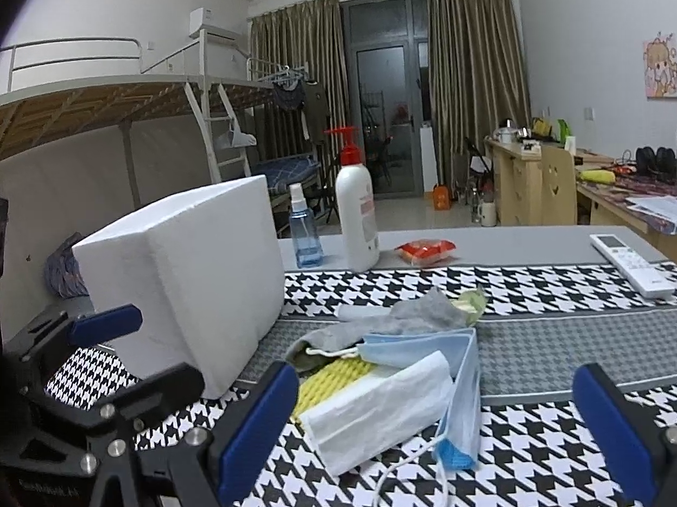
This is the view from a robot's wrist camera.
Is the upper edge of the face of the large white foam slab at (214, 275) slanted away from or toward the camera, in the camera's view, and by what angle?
0°.
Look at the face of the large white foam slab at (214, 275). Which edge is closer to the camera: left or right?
The left edge.
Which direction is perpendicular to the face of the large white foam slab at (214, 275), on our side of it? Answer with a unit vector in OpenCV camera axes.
[0.93, -0.02, -0.36]
